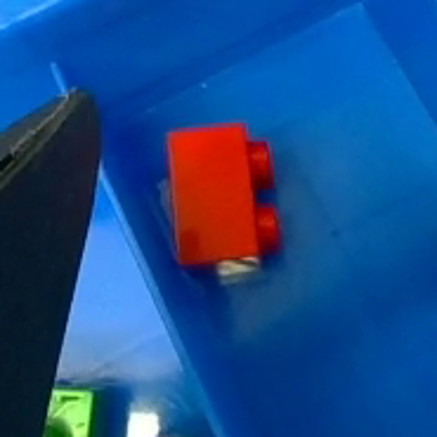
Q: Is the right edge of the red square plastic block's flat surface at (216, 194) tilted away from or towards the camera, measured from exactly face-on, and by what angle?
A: Towards by 4°.
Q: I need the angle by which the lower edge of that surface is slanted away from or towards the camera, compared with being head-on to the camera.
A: Towards by 6°.
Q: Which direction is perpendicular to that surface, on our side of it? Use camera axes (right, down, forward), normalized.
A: x=-0.07, y=-0.09, z=-0.99
